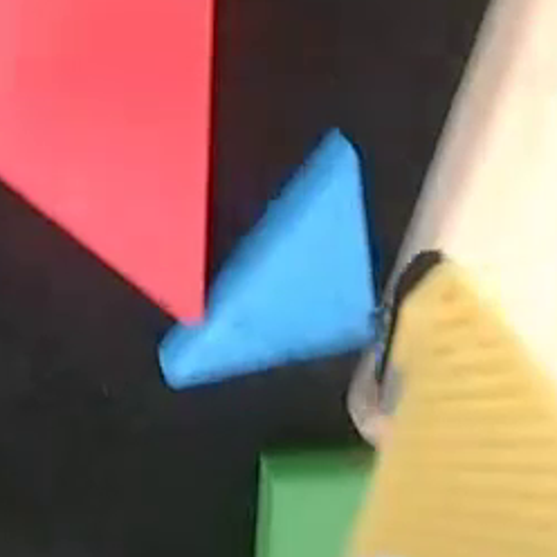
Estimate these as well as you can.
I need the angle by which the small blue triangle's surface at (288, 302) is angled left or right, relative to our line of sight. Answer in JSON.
{"direction": "right", "degrees": 16}
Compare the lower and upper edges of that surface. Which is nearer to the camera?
Upper
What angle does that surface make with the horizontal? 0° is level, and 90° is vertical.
2 deg
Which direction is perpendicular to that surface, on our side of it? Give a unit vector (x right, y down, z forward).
x=0.23, y=0.55, z=-0.81
